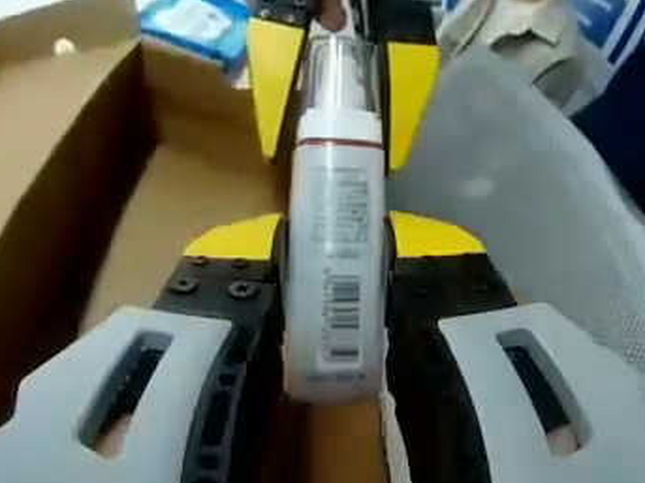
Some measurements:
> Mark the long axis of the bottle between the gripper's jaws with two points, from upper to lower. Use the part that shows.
(344, 24) and (331, 404)
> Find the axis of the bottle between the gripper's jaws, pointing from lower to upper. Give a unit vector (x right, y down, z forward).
x=0.05, y=-0.99, z=0.16
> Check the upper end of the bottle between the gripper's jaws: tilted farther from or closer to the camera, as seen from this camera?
farther from the camera
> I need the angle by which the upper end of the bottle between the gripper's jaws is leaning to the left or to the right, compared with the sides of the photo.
2° to the right
